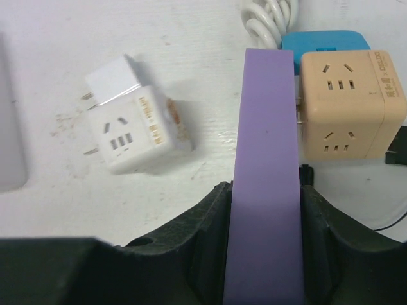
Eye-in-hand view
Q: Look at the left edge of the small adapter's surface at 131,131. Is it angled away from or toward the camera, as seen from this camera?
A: Away
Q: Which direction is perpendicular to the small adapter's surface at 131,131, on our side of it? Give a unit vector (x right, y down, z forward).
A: (-0.25, -0.04, -0.97)
